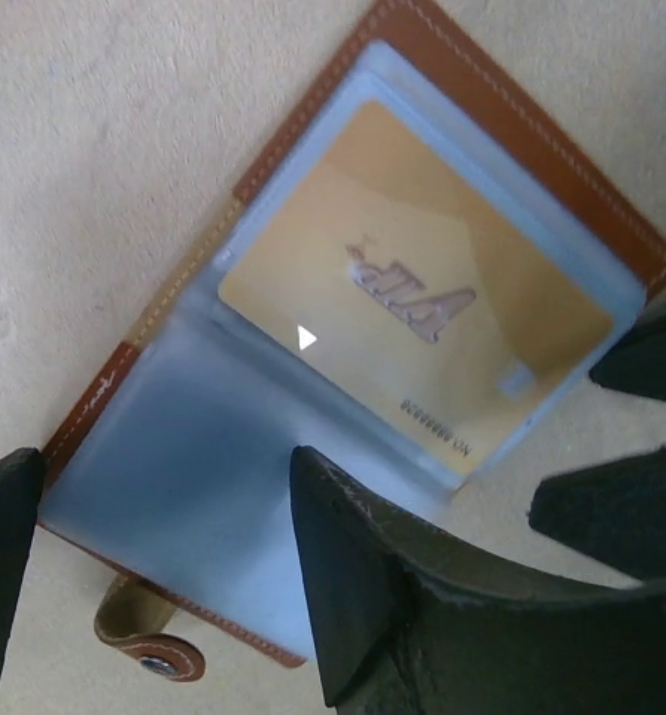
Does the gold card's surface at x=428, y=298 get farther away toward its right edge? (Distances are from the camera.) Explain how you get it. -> Normal (right, down, forward): (0.27, 0.30, -0.91)
Result: yes
